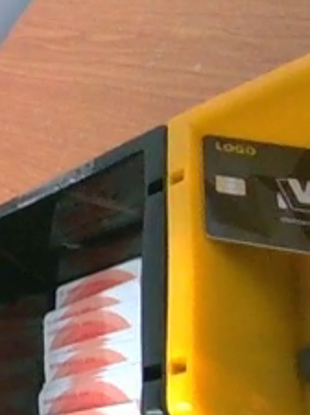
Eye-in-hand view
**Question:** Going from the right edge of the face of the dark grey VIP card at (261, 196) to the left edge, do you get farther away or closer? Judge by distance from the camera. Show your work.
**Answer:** Normal (right, down, forward): [0.37, -0.57, -0.73]
Result: Closer

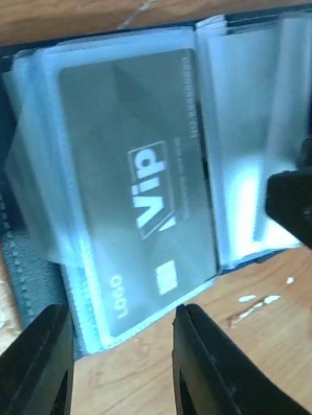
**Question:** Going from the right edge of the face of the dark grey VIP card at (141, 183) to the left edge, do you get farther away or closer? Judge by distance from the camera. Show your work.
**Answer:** Normal (right, down, forward): [0.64, 0.18, -0.75]
Result: Closer

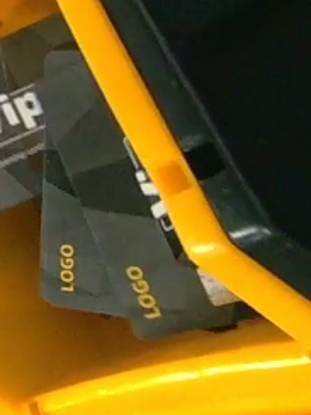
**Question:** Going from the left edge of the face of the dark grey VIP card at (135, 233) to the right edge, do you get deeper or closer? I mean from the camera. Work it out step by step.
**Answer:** Normal (right, down, forward): [-0.31, 0.29, -0.91]
Result: Closer

